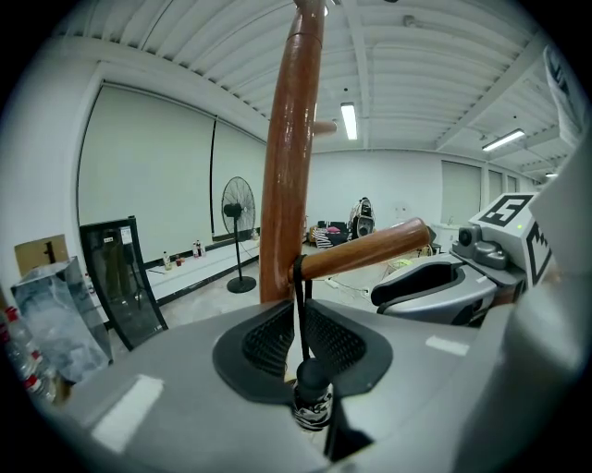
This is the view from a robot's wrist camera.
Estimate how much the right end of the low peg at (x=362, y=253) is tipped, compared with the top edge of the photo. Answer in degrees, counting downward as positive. -17
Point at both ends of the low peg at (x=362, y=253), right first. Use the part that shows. (x=430, y=229) and (x=299, y=270)
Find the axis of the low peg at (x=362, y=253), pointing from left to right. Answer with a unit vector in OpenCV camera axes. x=0.81, y=-0.33, z=-0.49
